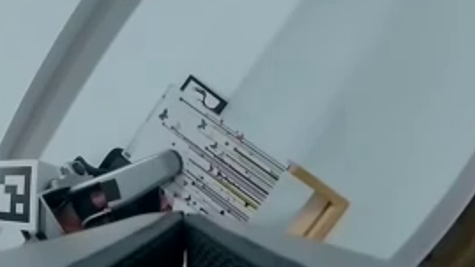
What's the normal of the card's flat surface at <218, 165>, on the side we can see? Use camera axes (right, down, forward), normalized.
[0.01, 0.00, -1.00]
